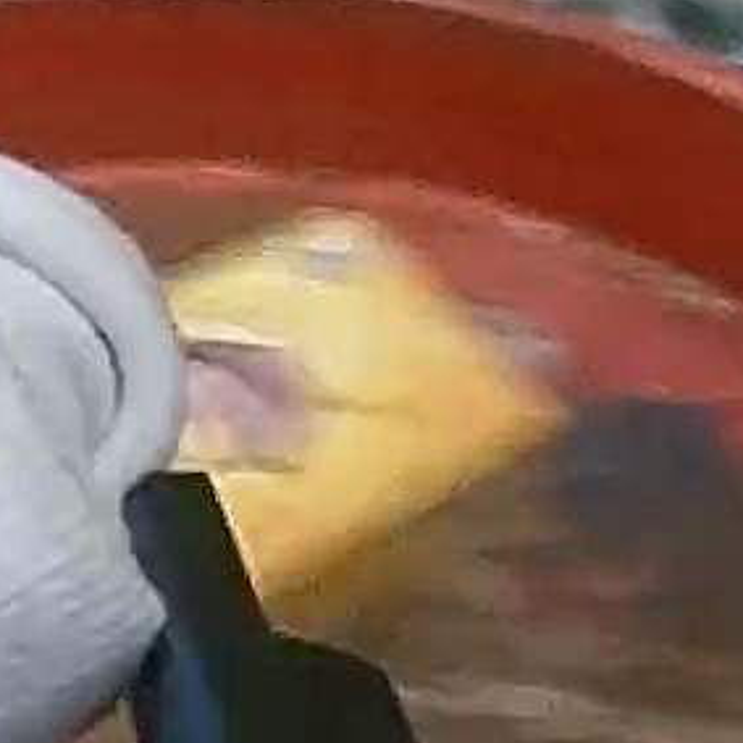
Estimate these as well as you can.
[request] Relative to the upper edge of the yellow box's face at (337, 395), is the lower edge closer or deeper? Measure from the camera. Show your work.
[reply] Normal (right, down, forward): x=0.15, y=-0.63, z=-0.76
Result: closer
